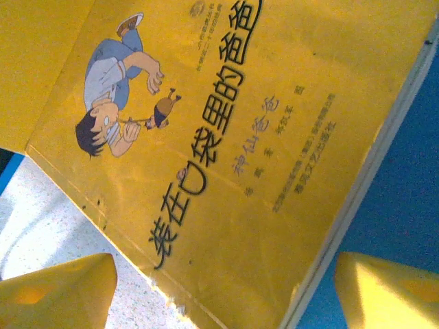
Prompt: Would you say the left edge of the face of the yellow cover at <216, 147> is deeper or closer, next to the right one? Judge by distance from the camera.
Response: Deeper.

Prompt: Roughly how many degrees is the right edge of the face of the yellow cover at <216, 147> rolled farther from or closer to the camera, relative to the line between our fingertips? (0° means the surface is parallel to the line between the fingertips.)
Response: Closer to the camera by 29 degrees.

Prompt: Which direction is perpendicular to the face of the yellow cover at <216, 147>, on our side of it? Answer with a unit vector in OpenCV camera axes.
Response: (-0.50, -0.24, -0.83)

